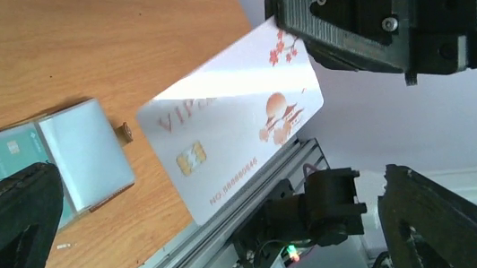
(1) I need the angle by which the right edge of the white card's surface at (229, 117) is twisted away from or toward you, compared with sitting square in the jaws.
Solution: Away from me by 32 degrees
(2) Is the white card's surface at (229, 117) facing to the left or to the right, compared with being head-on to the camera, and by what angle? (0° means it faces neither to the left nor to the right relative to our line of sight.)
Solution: To the right by 33 degrees
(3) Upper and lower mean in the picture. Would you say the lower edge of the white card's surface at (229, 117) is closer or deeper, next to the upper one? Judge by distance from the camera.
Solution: Deeper
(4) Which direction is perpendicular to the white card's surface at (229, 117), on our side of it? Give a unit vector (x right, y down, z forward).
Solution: [0.57, 0.18, -0.80]
